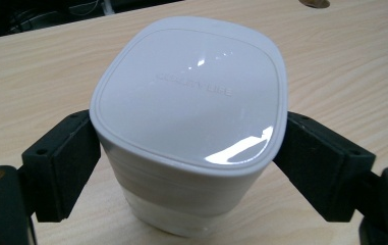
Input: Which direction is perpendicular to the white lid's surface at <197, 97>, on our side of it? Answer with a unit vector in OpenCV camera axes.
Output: (0.09, -0.50, -0.86)
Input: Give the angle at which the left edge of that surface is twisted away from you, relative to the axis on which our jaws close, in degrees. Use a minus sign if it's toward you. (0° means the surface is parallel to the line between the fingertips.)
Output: 0
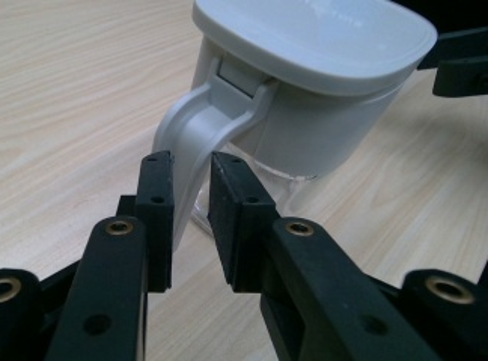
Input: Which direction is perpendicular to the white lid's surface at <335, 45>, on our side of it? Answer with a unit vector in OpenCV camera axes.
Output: (0.29, -0.63, -0.72)
